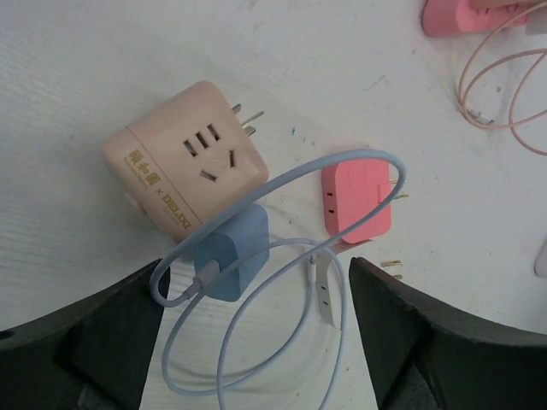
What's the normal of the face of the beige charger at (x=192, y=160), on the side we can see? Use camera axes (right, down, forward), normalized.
x=0.47, y=0.09, z=-0.88

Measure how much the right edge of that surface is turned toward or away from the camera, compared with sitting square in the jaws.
28° away

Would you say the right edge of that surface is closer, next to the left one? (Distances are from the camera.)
no

